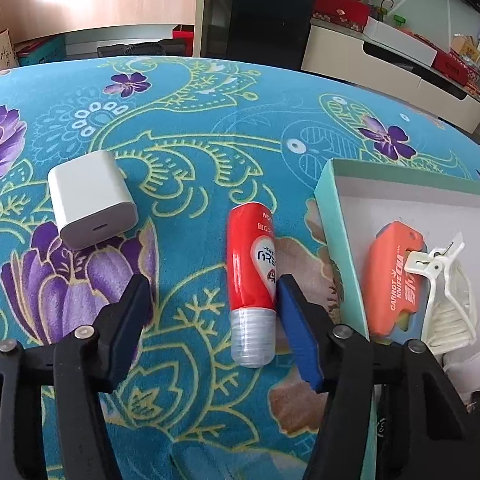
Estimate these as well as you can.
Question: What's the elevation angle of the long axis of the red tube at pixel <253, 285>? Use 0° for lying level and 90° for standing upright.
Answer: 10 degrees

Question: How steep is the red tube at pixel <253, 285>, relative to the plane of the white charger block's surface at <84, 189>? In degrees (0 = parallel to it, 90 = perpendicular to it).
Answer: 9 degrees

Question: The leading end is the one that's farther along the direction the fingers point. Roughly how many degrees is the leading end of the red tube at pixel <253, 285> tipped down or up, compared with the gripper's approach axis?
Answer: 50 degrees up

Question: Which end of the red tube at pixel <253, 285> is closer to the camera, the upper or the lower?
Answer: the lower end

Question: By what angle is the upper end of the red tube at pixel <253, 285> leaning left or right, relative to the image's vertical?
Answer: 1 degree left

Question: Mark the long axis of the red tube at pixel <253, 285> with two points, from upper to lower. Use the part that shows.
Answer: <250, 201> and <253, 368>

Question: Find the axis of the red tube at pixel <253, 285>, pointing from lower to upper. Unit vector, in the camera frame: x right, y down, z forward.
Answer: [-0.02, -0.95, 0.32]

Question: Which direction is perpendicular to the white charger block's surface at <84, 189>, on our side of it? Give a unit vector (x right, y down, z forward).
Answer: [0.18, -0.47, -0.86]

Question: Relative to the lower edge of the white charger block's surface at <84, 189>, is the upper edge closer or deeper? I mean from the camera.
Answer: deeper

